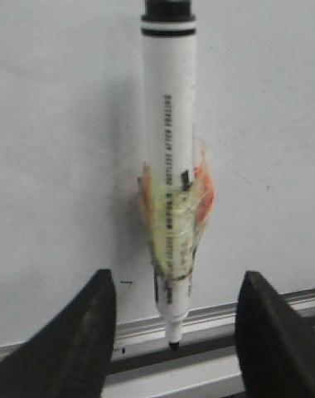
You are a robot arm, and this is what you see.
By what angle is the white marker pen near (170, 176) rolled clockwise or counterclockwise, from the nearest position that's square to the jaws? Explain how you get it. Ends: lower (174, 349); upper (167, 0)
Axis, upper to lower (right, down, forward): [0.03, 0.86, 0.50]
Fingers: [0.04, -0.39, 0.92]
Result: CCW by 3°.
